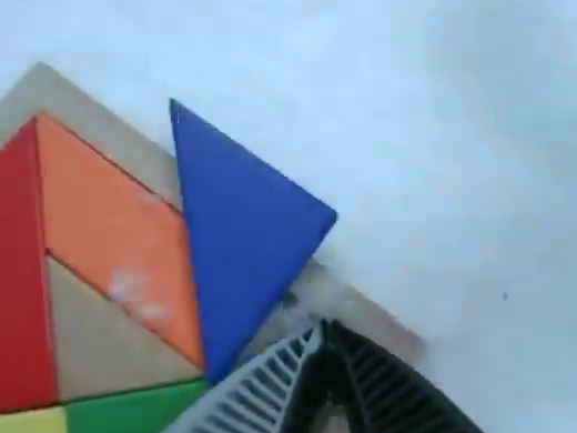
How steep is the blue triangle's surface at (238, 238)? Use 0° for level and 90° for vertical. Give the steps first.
Normal (right, down, forward): x=-0.13, y=-0.10, z=-0.99
Up: x=-0.09, y=-0.09, z=-0.99
Result: 2°
